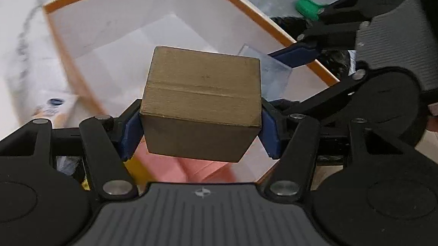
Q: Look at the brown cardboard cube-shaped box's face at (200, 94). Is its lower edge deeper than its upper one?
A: No.
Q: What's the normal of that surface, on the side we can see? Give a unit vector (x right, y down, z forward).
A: [0.11, -0.40, -0.91]
